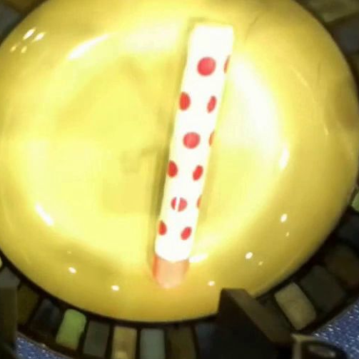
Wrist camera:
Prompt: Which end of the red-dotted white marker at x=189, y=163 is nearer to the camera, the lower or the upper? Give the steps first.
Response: Ends: upper x=213, y=24; lower x=167, y=287
Axis, lower to upper (right, down, forward): [0.13, -0.93, -0.35]
Result: upper

